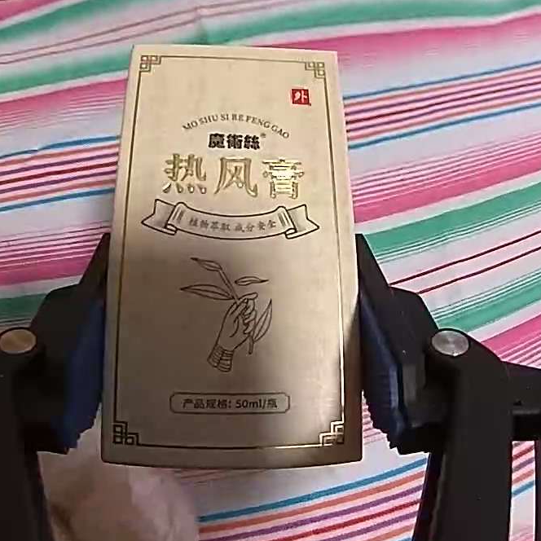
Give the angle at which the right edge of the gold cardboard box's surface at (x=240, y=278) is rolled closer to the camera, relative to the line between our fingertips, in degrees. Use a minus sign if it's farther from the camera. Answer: 1
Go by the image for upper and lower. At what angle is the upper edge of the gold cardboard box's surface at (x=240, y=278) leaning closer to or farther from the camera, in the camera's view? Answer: farther from the camera by 4 degrees
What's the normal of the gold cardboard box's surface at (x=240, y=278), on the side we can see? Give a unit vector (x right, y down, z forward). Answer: [0.06, -0.08, -1.00]
